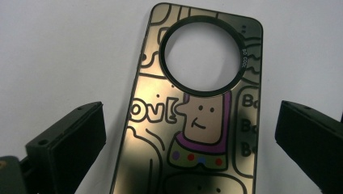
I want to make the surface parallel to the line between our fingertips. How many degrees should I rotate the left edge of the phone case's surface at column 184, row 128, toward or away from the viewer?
turn it 1 deg away from the viewer
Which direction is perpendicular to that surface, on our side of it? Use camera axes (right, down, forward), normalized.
x=0.02, y=-0.21, z=-0.98
